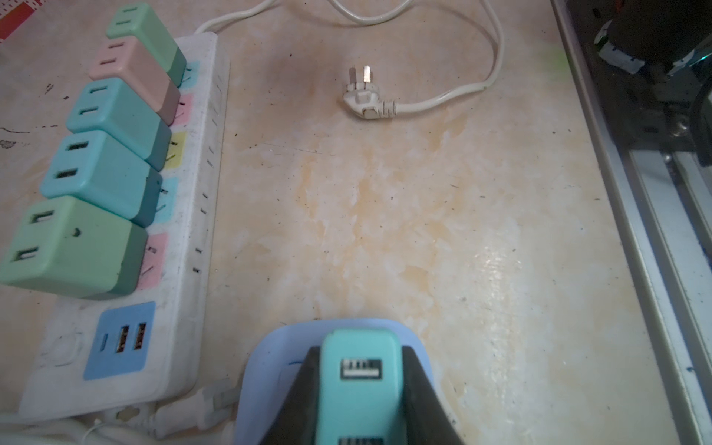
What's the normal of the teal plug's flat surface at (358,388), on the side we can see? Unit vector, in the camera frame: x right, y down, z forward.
(-0.05, -0.38, -0.92)
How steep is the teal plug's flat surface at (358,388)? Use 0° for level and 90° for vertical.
3 degrees
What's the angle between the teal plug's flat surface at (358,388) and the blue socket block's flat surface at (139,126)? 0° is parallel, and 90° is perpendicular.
87 degrees
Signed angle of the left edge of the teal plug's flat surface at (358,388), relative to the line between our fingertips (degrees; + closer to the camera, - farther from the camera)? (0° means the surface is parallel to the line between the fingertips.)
-2
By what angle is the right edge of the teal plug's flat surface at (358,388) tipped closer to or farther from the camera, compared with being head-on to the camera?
closer to the camera by 3 degrees
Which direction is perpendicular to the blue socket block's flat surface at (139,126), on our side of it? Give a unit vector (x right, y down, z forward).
(0.98, -0.17, -0.05)
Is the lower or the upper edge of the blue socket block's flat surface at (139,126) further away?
the upper edge
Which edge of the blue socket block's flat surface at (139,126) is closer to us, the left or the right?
the left edge
